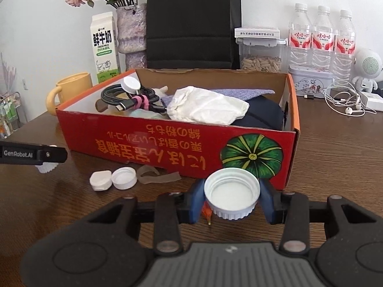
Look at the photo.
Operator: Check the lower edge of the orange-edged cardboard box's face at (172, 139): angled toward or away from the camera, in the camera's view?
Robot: Away.
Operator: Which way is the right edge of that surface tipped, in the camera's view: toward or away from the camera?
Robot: Toward.
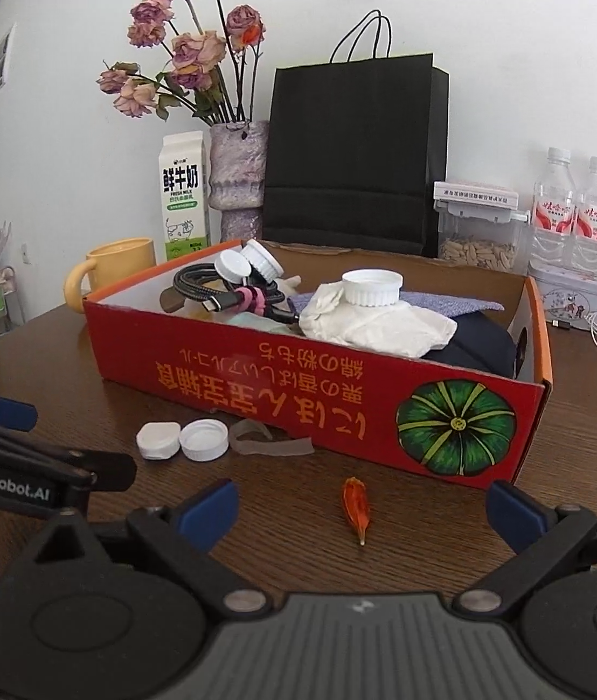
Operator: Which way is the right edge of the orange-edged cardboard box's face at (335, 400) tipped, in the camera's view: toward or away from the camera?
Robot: Toward.
